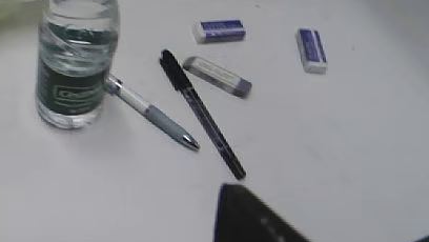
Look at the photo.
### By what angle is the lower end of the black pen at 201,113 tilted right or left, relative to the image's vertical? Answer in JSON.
{"direction": "right", "degrees": 33}

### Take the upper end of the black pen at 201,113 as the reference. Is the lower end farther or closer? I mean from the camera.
Closer.

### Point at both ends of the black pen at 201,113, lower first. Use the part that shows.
243,178 and 161,51

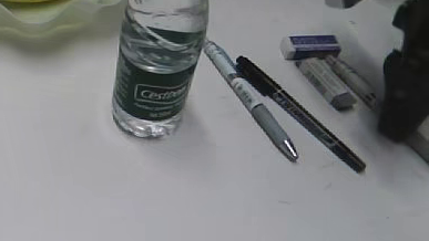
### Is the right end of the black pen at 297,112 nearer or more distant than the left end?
Nearer.

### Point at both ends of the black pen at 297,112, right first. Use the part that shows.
364,170 and 236,59

